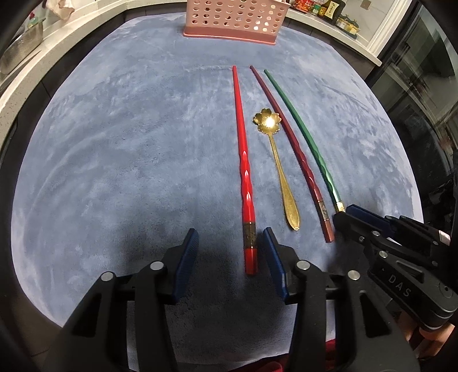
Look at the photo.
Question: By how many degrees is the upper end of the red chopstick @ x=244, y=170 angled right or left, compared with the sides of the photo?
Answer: left by 5°

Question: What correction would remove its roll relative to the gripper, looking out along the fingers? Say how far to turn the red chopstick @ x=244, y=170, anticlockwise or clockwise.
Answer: turn it clockwise by 3°

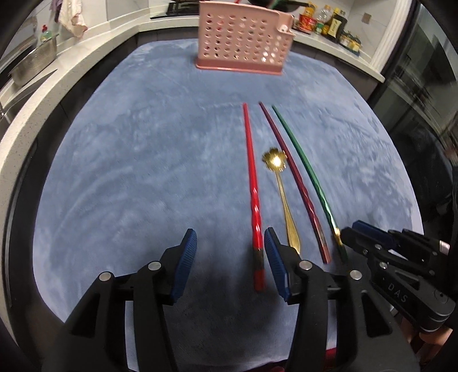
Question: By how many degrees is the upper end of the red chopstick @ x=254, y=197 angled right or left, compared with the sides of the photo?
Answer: left by 4°

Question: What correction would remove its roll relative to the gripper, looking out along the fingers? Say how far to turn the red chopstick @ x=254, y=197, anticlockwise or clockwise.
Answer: turn it clockwise by 1°

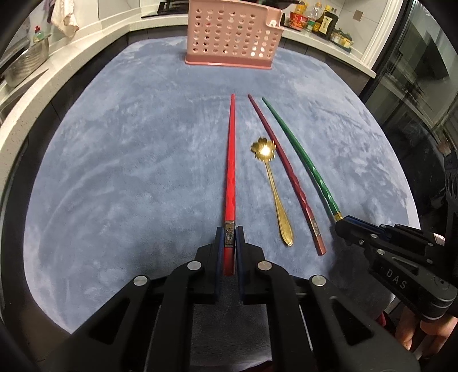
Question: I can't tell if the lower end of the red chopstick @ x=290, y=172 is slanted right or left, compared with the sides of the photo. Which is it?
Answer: right

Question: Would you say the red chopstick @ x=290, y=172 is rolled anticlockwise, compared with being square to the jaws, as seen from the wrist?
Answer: yep

